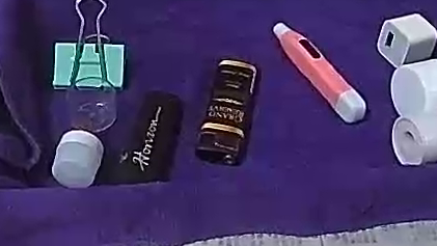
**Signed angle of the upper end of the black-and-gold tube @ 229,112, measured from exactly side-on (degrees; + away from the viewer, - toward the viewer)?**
46

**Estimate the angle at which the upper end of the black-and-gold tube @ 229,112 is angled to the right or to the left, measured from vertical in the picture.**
Right by 10°

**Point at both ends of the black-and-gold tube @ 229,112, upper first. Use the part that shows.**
238,60 and 219,165

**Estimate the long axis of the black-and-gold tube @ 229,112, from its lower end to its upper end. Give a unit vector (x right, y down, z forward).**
[0.14, -0.70, 0.70]

